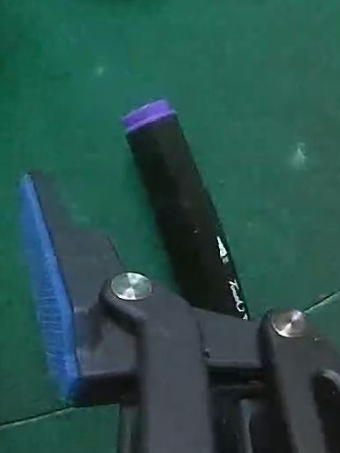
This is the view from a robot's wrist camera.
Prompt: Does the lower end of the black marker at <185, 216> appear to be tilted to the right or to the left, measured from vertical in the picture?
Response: Right.

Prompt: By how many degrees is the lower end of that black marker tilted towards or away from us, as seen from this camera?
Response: Away by 7 degrees.

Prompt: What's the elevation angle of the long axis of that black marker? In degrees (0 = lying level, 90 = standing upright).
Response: 1 degree.

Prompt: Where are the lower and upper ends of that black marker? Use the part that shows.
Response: <223, 327> and <142, 106>

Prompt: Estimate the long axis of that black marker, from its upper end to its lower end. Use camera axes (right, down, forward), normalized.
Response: [0.36, 0.92, 0.12]

